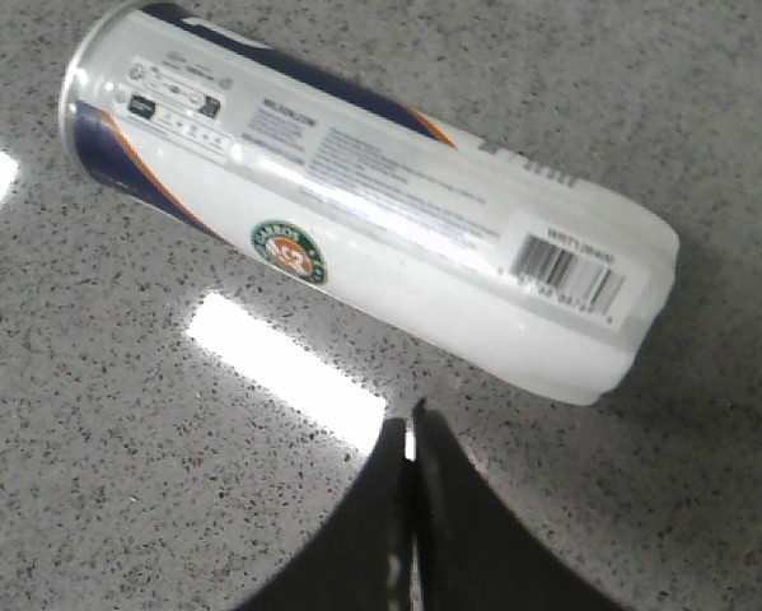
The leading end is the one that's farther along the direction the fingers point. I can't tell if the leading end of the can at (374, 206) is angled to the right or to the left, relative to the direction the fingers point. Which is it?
To the left.

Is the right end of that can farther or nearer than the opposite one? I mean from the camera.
Nearer.

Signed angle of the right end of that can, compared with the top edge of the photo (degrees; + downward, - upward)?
25

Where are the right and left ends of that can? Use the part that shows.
(649, 333) and (69, 64)

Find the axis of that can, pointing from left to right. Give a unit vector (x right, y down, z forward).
x=0.89, y=0.43, z=-0.17

